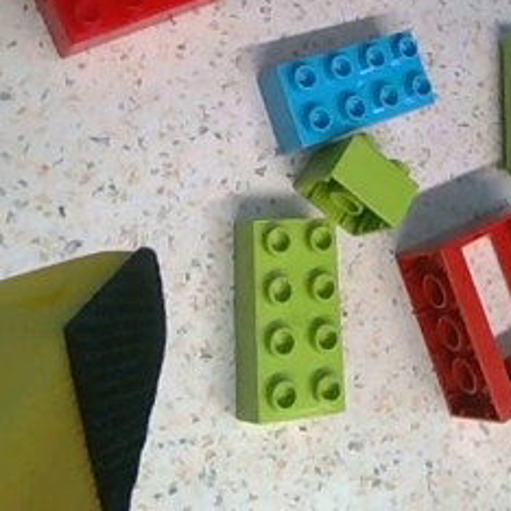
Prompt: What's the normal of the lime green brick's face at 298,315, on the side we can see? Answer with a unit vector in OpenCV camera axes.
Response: [0.36, -0.06, -0.93]

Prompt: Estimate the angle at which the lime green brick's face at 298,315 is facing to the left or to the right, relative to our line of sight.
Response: Right by 24°

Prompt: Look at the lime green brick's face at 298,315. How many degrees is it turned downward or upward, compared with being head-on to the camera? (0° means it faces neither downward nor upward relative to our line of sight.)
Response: 0°

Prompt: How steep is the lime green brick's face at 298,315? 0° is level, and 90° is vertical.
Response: 2°

